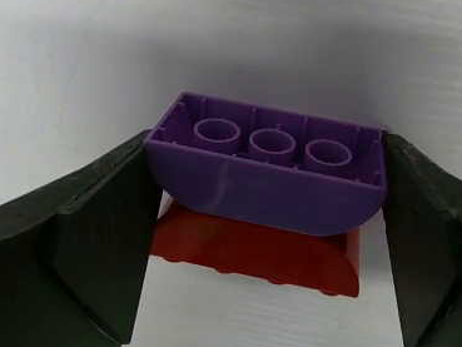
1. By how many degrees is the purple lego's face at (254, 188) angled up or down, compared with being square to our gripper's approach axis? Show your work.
Normal (right, down, forward): [-0.24, 0.65, -0.72]
Fingers: [0.07, -0.87, 0.49]
Result: 19° up.
